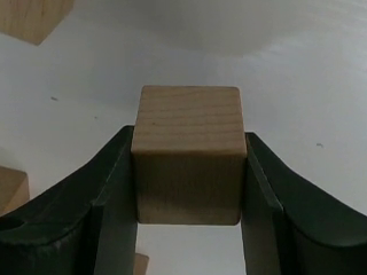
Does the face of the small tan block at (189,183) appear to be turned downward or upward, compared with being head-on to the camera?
down

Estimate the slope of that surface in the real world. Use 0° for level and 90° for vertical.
7°

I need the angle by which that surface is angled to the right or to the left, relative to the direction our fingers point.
left by 2°

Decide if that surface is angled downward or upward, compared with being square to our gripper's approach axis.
up

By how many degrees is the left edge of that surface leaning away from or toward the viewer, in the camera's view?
away by 3°

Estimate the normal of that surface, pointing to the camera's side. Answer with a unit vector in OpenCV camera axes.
(-0.05, 0.65, -0.76)

